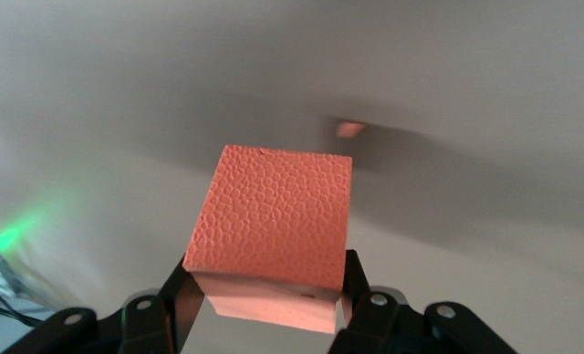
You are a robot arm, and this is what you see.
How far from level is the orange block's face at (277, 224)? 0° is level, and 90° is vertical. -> 77 degrees
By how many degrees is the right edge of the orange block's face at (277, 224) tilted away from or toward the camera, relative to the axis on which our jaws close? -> toward the camera by 3 degrees
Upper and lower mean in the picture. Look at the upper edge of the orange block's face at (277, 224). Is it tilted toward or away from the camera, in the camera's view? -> away from the camera
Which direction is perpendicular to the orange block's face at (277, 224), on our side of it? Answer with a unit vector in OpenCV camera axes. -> x=-0.06, y=-0.57, z=-0.82
